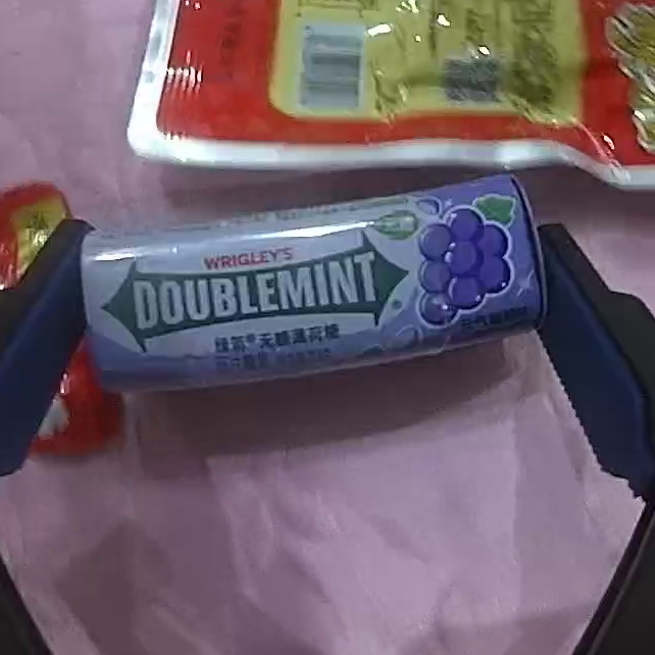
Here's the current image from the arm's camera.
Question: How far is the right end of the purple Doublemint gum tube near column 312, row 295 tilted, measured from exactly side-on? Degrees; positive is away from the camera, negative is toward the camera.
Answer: 1

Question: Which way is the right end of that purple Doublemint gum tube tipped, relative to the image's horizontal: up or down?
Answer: up

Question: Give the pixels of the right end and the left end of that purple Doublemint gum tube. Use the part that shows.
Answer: column 538, row 240 and column 83, row 328

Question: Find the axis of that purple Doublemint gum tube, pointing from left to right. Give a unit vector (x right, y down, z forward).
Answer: [0.98, -0.20, 0.03]

